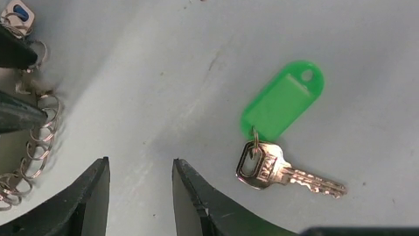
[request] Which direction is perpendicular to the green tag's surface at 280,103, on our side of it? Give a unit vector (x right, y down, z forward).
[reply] [-0.11, -0.01, -0.99]
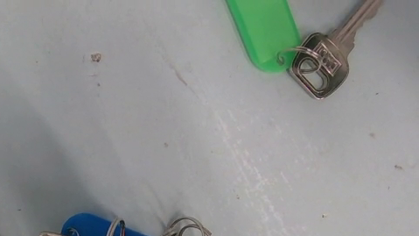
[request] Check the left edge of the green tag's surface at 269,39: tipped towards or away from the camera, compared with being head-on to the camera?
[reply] towards
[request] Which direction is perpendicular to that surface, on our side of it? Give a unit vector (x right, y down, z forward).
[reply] [0.23, -0.05, -0.97]
